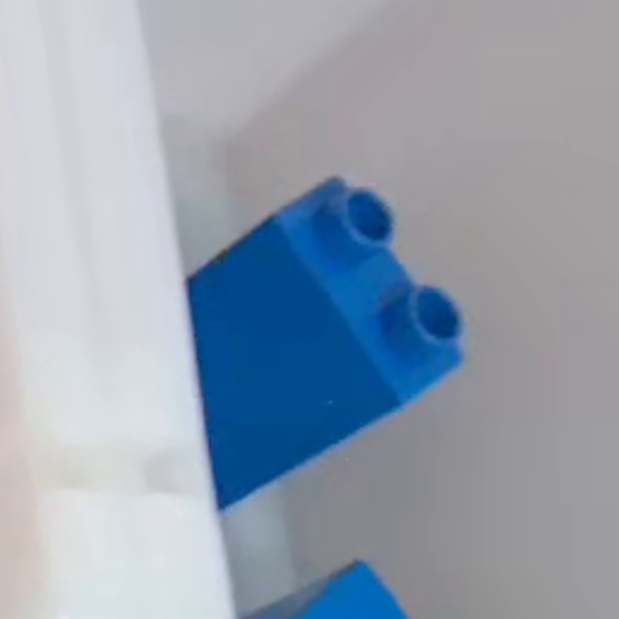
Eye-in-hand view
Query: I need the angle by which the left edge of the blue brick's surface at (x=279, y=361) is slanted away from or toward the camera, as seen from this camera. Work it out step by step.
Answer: Normal (right, down, forward): x=-0.47, y=0.27, z=-0.84
Result: Away by 30 degrees.
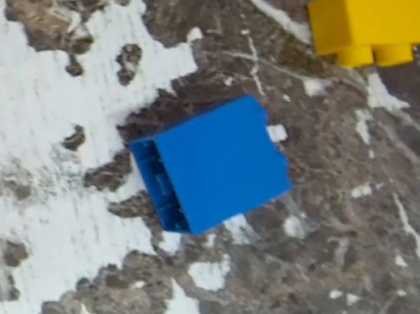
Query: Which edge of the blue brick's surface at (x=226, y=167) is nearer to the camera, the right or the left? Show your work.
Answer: Normal (right, down, forward): x=0.59, y=-0.08, z=-0.80
Result: Left.
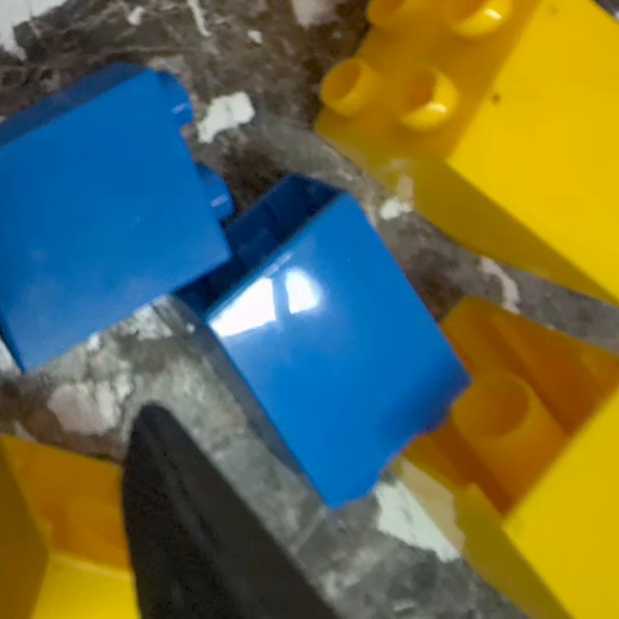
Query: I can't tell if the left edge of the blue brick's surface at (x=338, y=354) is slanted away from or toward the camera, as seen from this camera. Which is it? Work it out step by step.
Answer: Normal (right, down, forward): x=0.55, y=0.32, z=-0.77
Result: Toward.
